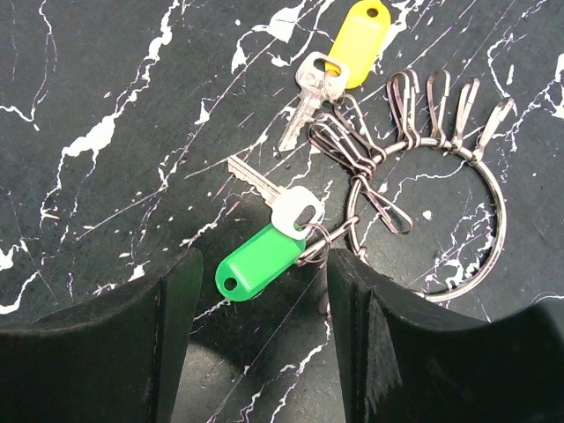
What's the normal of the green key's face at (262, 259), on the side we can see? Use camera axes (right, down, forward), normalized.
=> [0.09, -0.18, -0.98]
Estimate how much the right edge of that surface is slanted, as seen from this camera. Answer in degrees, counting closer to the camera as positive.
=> -2
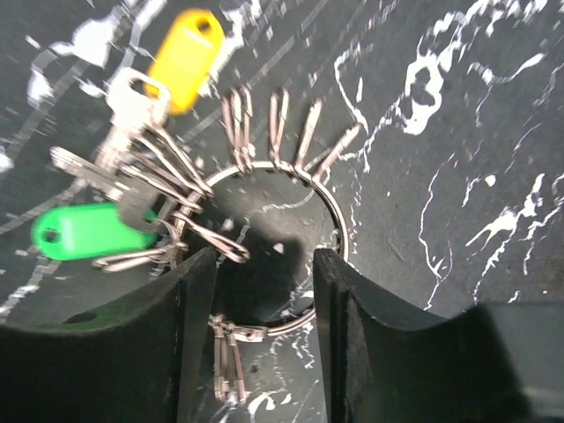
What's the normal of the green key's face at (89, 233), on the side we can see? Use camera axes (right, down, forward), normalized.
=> [0.21, -0.01, -0.98]
